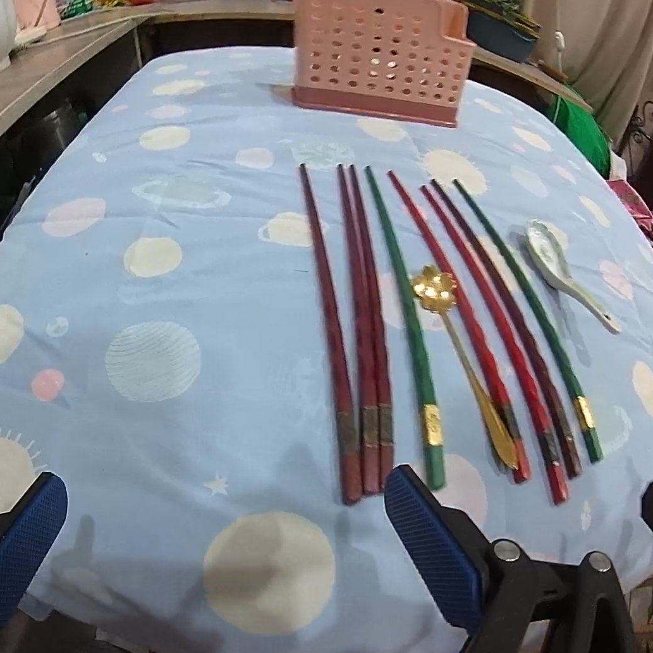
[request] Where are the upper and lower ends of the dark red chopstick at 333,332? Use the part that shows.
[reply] 300,164 and 351,503
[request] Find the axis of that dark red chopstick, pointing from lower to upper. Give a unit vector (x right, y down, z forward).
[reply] (-0.12, -0.82, 0.56)
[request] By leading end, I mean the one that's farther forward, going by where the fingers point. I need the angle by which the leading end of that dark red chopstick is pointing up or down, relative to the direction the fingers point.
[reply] up by 44°
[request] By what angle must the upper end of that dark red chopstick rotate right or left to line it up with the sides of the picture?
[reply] turn it right by 9°
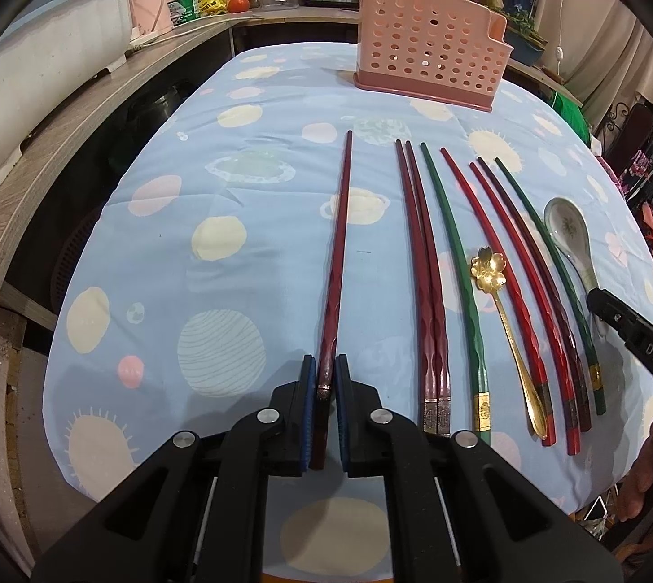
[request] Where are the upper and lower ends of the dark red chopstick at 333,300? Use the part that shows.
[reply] 349,130 and 315,469
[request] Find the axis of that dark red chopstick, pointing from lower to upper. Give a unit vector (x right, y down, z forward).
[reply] (0.10, -0.90, 0.43)
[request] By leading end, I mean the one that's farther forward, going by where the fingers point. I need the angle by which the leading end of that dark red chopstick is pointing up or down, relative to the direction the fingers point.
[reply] up by 49°
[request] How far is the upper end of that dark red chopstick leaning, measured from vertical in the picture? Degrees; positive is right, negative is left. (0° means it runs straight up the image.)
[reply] 6
